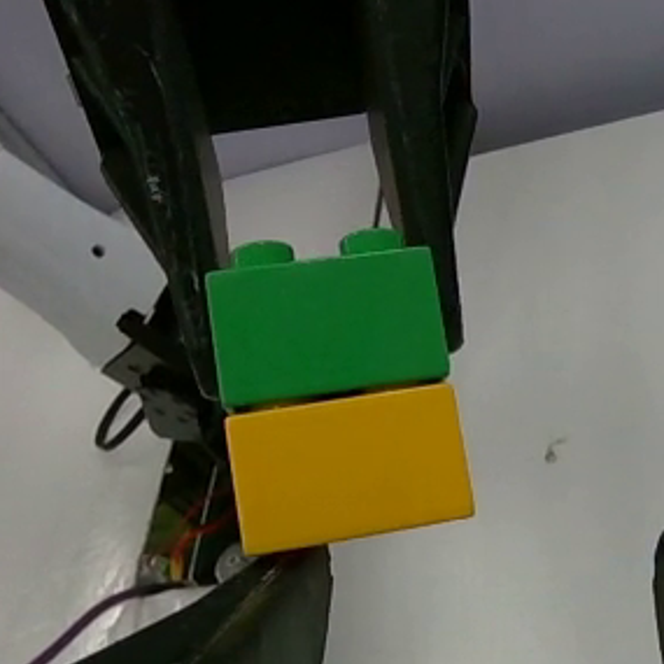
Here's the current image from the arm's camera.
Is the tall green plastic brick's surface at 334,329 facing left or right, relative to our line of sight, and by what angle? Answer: left by 1 deg
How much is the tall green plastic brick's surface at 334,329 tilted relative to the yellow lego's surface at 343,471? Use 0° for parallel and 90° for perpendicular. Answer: 2 deg
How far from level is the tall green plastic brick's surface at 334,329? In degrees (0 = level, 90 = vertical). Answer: 38 deg
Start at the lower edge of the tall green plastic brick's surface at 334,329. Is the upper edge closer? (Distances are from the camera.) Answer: no
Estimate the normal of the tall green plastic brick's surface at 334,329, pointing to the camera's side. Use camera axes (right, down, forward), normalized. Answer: (-0.03, -0.22, -0.98)
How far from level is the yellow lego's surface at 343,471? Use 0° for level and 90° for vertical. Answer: 39 deg
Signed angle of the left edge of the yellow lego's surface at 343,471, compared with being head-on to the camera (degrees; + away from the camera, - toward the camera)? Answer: 1
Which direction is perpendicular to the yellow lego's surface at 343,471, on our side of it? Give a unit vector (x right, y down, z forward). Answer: (-0.03, -0.19, -0.98)
